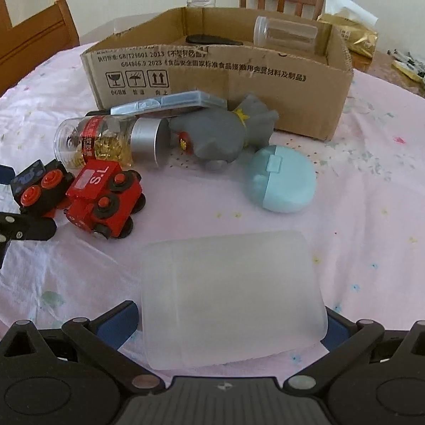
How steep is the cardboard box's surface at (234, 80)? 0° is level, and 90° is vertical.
89°
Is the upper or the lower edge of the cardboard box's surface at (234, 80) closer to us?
the upper edge
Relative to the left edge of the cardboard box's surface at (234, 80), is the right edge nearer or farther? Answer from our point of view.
nearer
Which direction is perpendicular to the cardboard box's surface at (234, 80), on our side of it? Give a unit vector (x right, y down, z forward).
x=-0.29, y=0.78, z=-0.56
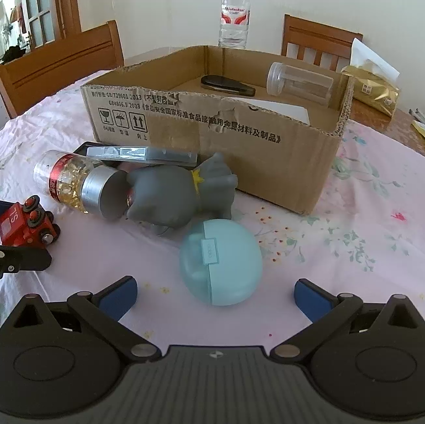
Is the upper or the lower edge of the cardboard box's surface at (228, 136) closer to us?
the upper edge
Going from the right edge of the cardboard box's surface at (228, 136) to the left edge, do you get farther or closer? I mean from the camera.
farther
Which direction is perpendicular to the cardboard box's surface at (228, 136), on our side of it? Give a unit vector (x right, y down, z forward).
x=-0.49, y=0.65, z=-0.58
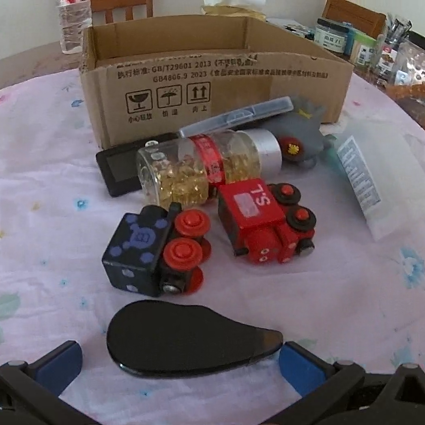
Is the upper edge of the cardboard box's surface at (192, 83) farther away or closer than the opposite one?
closer
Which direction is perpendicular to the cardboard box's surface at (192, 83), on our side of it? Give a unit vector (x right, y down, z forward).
x=0.34, y=0.71, z=-0.62
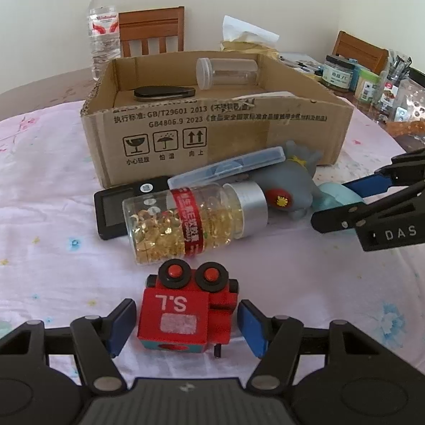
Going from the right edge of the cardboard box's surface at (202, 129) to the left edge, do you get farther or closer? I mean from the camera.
closer
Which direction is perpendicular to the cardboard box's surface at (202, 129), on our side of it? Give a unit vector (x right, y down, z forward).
x=0.25, y=0.69, z=-0.67
